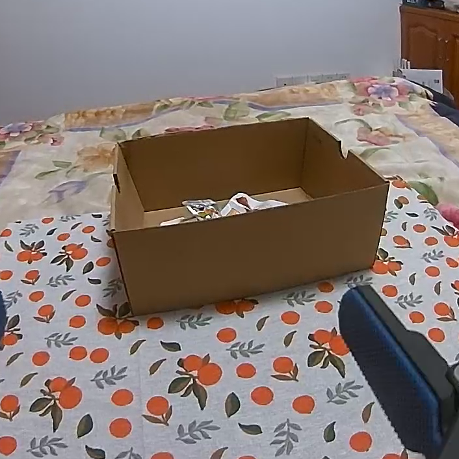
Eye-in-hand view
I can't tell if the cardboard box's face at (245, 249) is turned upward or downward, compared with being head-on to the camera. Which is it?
down
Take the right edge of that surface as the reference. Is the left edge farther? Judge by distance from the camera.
no
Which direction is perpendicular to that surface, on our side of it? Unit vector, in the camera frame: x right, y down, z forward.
(0.23, 0.59, -0.77)
